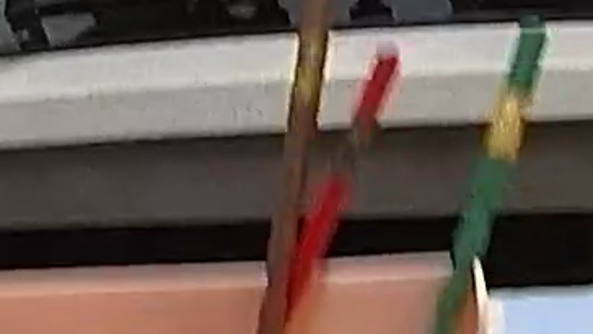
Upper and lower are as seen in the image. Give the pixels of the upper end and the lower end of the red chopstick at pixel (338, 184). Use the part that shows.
(393, 48) and (282, 320)
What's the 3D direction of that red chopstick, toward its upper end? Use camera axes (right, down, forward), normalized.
(0.37, -0.92, -0.11)
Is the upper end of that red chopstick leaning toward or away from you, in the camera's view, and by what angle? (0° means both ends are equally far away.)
6 degrees toward
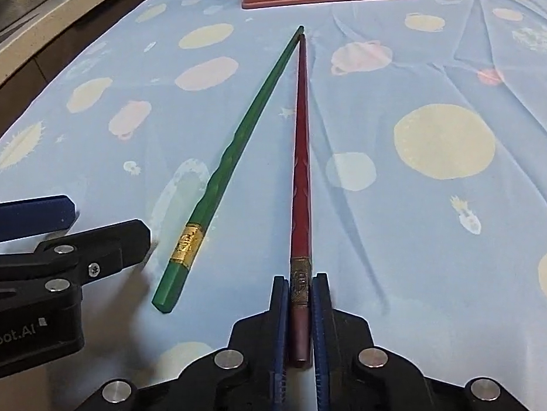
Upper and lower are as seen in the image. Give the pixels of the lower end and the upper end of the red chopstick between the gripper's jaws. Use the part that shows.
(299, 368) and (303, 33)
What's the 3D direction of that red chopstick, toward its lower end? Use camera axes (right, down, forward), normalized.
(-0.06, 0.75, -0.65)
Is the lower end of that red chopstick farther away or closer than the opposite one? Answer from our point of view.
closer
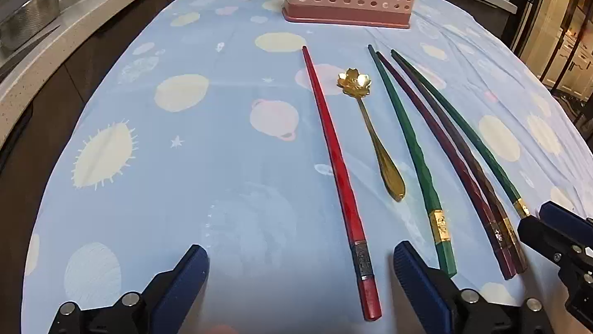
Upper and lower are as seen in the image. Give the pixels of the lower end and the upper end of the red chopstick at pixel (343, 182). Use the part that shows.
(374, 321) and (303, 46)
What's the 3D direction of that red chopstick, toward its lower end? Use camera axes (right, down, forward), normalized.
(0.12, 0.80, -0.59)
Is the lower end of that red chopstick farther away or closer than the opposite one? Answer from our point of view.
closer
